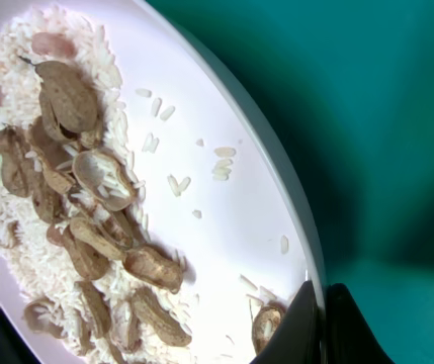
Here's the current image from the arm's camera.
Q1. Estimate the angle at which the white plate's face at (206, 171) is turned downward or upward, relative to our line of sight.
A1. Down by 17 deg

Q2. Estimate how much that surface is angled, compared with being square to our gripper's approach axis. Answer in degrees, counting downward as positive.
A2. -10

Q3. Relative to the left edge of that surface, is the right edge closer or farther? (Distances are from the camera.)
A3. Closer

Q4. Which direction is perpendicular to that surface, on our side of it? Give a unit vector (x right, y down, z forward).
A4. x=-0.61, y=0.25, z=-0.75

